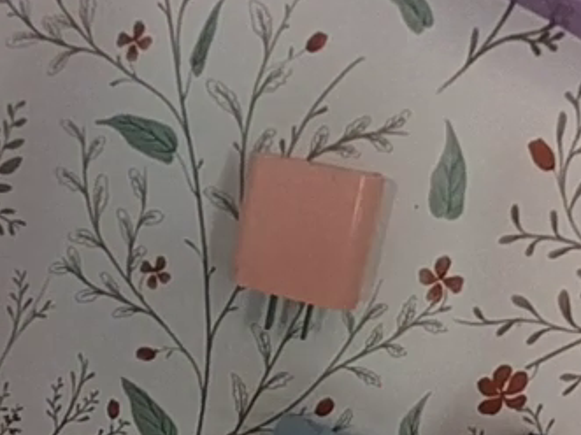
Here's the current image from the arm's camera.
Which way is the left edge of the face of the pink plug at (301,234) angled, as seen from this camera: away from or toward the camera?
away

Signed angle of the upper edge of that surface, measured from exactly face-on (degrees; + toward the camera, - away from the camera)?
8

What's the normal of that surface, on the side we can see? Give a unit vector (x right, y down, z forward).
(-0.22, 0.11, -0.97)

